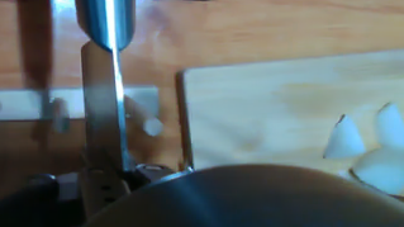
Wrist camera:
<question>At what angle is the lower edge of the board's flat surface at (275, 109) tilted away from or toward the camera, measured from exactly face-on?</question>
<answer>5° away from the camera</answer>
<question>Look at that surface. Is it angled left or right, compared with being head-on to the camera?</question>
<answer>right</answer>
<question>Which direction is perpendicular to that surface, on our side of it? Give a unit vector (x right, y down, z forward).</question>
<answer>(0.28, 0.10, -0.96)</answer>
